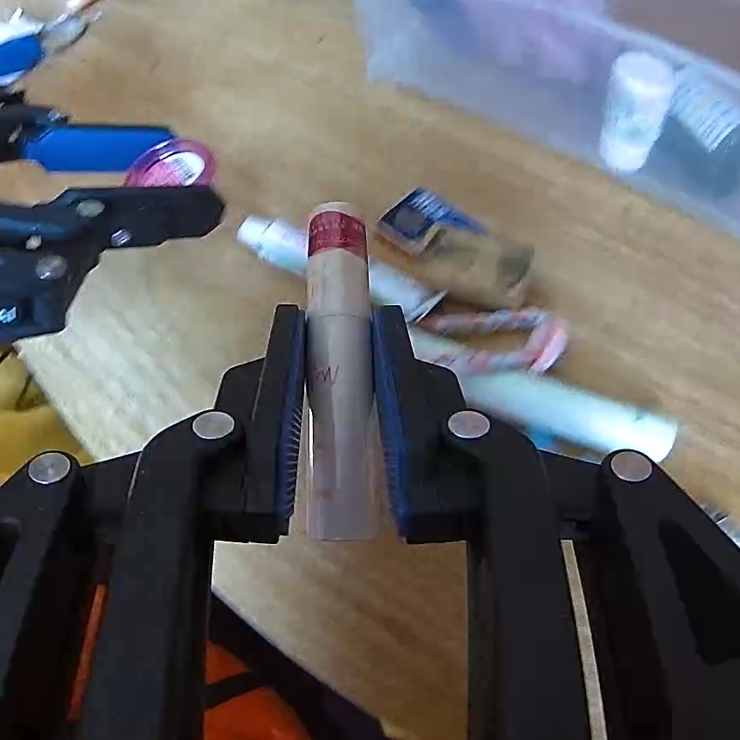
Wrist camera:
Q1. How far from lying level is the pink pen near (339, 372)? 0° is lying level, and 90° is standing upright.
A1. 5 deg

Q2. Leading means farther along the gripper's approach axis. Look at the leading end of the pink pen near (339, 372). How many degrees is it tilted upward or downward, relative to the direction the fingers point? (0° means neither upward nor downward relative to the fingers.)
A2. 36 deg up

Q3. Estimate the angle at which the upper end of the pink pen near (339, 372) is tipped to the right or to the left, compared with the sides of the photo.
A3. 3 deg left

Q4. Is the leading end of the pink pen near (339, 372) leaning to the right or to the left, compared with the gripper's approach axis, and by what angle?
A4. 2 deg left

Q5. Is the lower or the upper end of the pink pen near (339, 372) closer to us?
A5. lower

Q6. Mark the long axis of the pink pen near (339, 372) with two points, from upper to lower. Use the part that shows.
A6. (332, 203) and (347, 539)

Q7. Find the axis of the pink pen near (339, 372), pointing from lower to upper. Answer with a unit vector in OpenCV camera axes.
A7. (-0.07, -0.94, 0.35)

